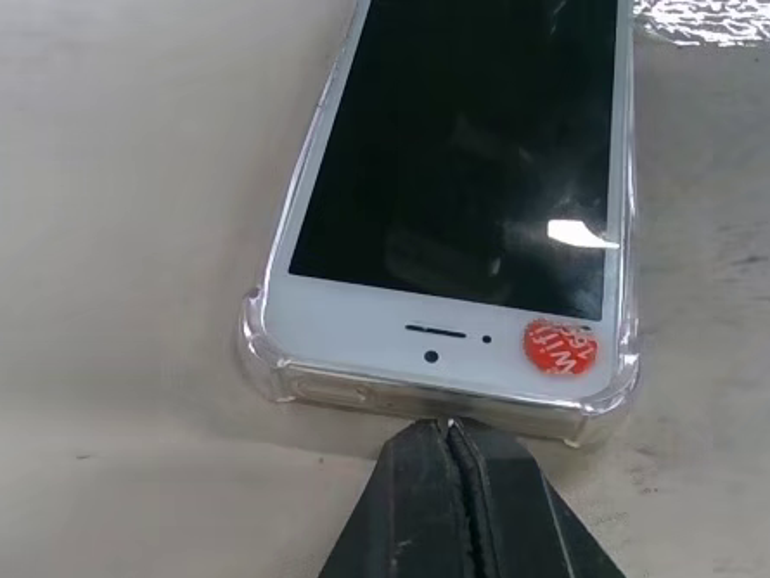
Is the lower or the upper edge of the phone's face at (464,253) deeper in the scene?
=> upper
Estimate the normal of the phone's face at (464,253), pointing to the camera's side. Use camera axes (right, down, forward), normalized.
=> (0.02, -0.57, -0.82)
